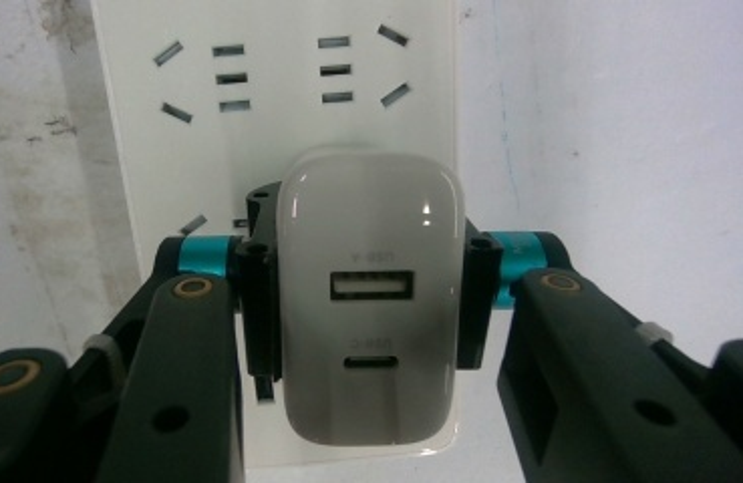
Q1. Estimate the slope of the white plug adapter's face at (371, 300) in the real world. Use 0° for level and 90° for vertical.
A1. 2 degrees.

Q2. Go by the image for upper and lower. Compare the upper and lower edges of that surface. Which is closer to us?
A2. Upper.

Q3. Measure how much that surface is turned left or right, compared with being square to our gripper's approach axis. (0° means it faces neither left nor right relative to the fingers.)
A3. 1 degree left.

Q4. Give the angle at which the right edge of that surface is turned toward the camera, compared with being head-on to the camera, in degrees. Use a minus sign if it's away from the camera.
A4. -7

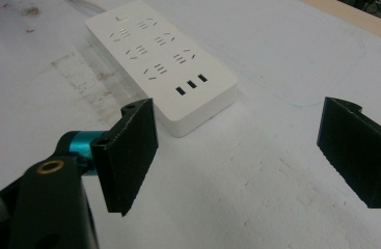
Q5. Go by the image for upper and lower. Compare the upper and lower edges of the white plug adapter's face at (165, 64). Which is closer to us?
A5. Lower.

